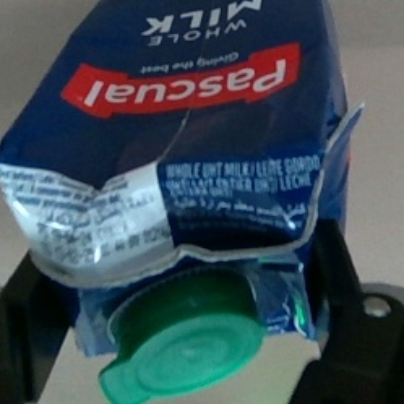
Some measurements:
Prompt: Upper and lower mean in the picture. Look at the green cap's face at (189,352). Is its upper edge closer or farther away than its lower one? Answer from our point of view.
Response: Closer

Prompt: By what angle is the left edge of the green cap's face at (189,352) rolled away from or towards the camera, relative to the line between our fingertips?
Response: 10° towards the camera

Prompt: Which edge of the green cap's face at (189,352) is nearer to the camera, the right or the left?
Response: The left edge

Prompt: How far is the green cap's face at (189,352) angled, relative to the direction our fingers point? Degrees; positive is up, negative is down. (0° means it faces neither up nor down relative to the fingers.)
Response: -20

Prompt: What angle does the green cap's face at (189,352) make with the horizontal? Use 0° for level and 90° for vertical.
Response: 16°

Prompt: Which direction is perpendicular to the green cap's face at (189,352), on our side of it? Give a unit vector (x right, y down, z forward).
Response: (0.14, 0.68, -0.72)

